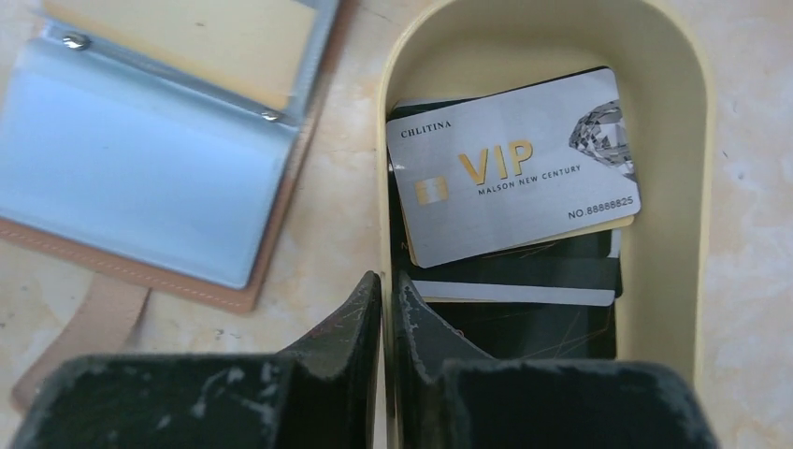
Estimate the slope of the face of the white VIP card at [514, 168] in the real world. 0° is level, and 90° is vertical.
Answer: 7 deg.
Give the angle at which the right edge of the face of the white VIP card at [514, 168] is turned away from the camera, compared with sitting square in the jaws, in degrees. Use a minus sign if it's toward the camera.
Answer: 1
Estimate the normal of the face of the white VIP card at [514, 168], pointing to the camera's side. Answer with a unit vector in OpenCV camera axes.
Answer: (0.03, 0.04, -1.00)
